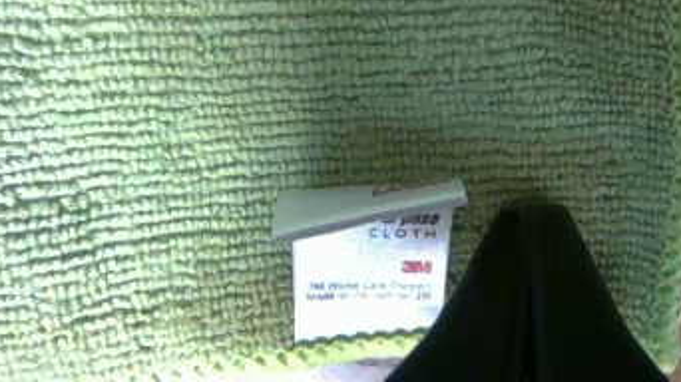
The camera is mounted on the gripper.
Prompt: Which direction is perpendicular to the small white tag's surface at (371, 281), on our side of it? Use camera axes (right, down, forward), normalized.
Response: (-0.11, 0.52, -0.85)

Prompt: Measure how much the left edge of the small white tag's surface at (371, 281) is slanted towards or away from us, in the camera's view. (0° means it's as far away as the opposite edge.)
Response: away by 4°

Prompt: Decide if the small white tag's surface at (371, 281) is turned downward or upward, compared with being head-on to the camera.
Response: down

